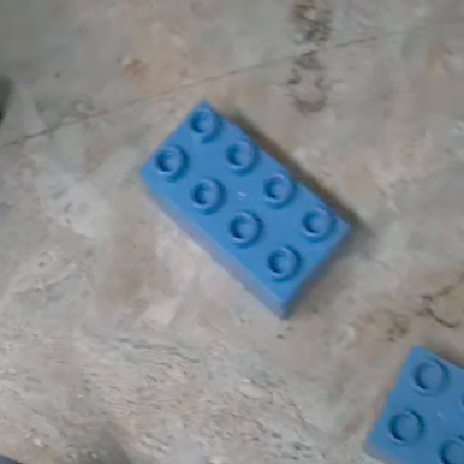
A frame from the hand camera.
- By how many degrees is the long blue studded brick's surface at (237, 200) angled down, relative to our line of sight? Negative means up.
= -19
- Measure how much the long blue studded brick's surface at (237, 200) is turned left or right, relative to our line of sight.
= left by 5°
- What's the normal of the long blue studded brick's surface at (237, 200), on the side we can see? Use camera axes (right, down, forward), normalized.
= (-0.09, -0.29, -0.95)
